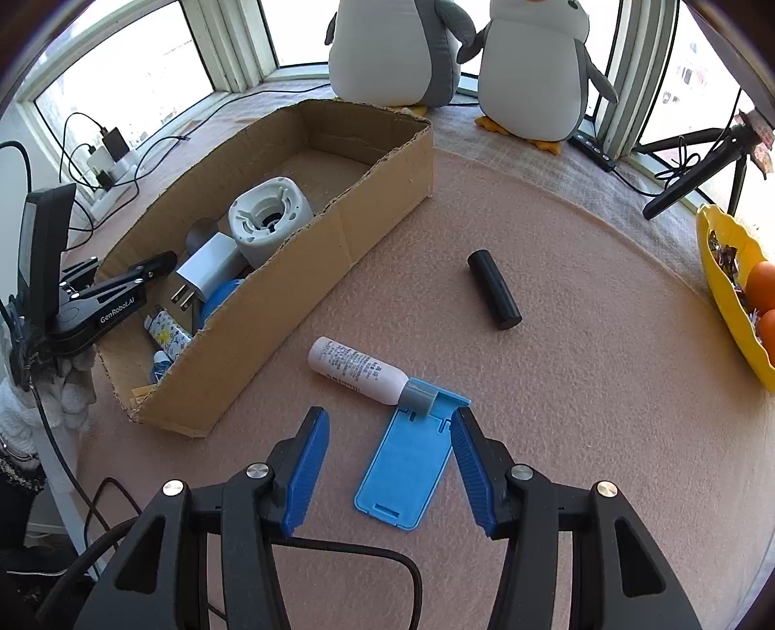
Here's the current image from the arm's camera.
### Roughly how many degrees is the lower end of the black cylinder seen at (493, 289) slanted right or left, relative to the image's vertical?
26 deg right.

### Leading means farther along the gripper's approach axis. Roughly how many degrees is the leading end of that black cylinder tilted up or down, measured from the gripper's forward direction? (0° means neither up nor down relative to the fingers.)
50 deg up.

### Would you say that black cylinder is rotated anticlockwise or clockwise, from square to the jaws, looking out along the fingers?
Anticlockwise.

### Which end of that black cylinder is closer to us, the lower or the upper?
The lower end.

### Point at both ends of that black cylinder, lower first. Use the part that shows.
(511, 327) and (474, 251)

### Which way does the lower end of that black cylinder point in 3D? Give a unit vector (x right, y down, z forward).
(0.24, 0.85, -0.47)

